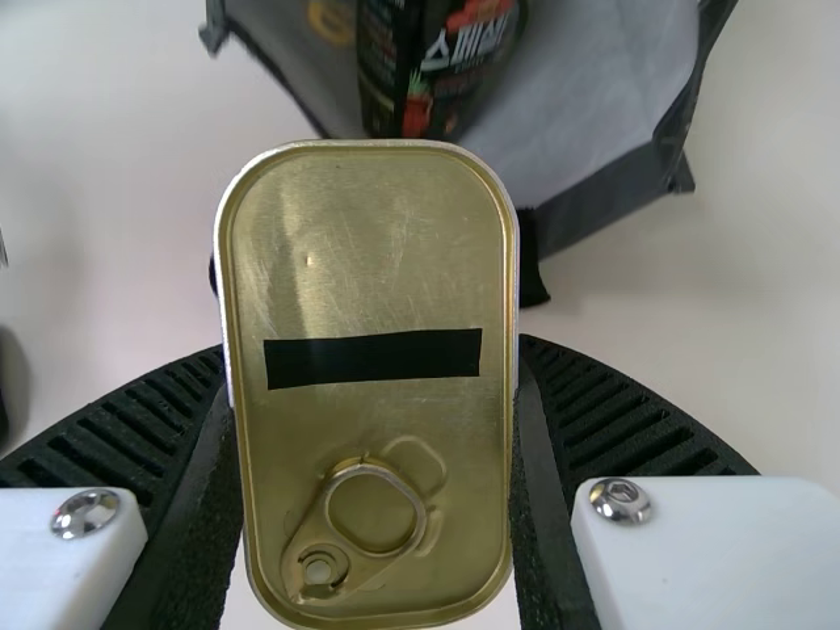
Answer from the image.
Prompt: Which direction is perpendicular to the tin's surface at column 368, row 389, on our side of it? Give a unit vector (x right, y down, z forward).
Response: x=0.11, y=0.09, z=-0.99

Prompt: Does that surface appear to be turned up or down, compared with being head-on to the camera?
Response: Down.

